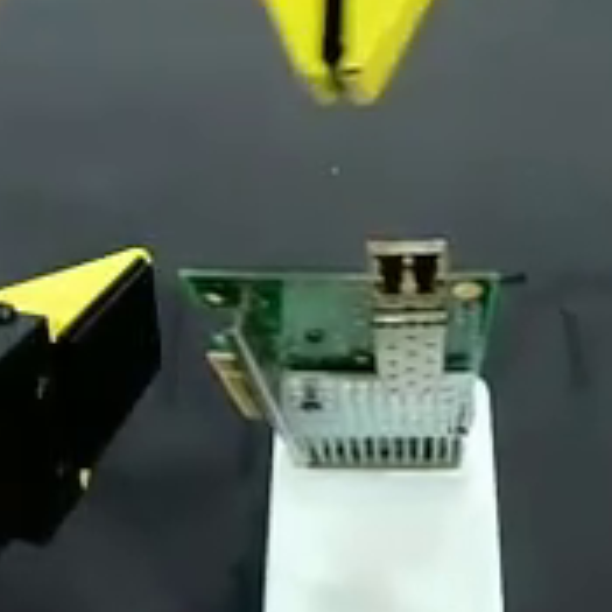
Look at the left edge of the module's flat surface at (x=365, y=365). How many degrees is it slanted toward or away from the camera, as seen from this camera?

5 degrees away

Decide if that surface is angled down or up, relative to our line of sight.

down

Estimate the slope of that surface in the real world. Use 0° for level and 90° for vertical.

87 degrees

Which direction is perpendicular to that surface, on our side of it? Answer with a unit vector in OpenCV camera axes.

[-0.09, 0.87, -0.49]

